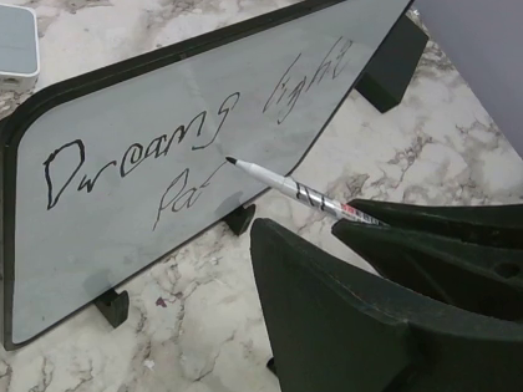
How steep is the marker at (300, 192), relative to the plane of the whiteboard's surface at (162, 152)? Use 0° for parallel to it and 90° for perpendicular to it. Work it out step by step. Ends: left (226, 158); right (382, 229)
Axis, right to left (right, down, forward): [-0.90, -0.43, 0.02]
Other normal: [0.68, 0.70, -0.22]
Result: 67°
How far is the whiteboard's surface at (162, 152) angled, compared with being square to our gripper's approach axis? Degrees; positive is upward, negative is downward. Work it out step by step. Normal (right, down, forward): [0.68, 0.70, -0.22]
Fingers: [-0.16, -0.80, 0.58]
Result: -8
